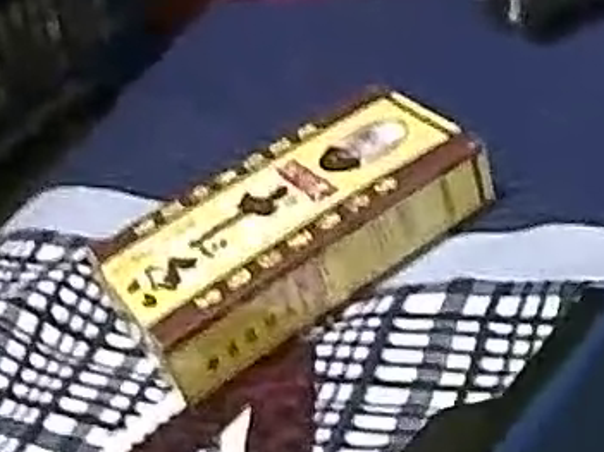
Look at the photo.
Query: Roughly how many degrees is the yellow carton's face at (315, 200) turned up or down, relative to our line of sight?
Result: 57° up
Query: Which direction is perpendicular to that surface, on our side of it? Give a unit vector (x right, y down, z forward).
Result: (-0.26, -0.79, -0.55)
